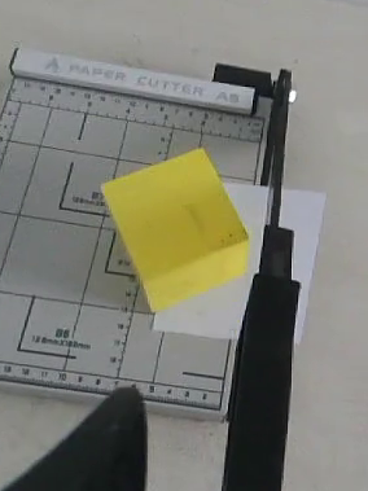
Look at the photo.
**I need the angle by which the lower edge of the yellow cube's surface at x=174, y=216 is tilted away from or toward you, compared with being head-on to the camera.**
26 deg toward me

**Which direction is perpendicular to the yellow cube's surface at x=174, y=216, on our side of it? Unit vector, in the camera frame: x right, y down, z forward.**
(-0.03, -0.40, -0.92)

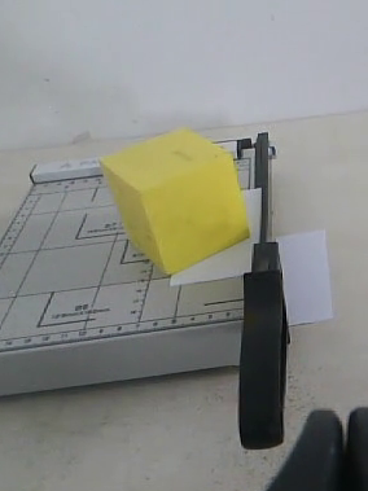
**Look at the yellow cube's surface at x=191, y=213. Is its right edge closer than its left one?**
no

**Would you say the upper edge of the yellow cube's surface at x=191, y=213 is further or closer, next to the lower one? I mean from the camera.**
closer

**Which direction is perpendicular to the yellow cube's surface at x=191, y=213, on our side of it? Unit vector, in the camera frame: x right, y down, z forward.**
(0.46, 0.38, -0.80)

